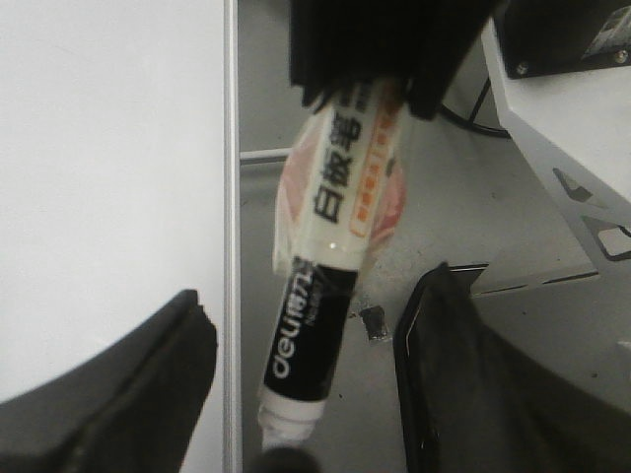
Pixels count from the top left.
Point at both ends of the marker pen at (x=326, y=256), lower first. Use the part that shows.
(x=276, y=452) and (x=373, y=74)
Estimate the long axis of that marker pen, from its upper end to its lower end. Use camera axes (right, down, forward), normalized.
[-0.25, 0.96, 0.09]
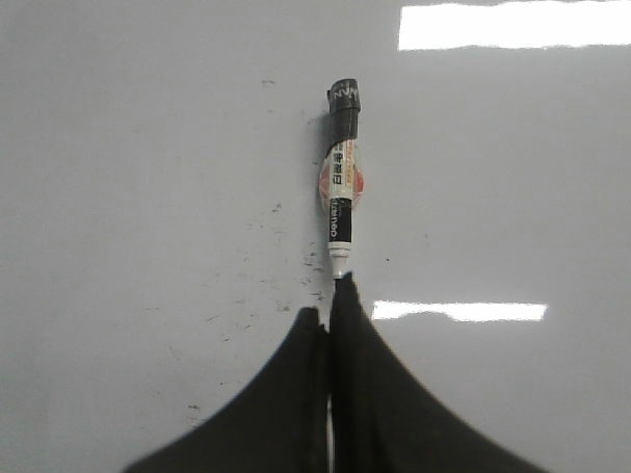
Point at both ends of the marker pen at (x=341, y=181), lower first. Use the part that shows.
(x=338, y=279) and (x=344, y=79)
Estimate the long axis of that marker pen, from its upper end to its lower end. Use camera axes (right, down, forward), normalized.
[-0.04, 0.99, -0.15]
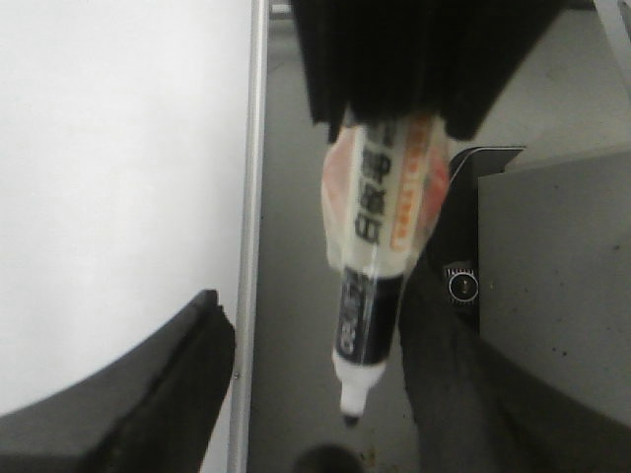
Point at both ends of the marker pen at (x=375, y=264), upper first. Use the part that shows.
(x=398, y=114) and (x=352, y=425)
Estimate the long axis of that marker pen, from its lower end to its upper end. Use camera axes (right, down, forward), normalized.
[0.06, -0.85, -0.53]
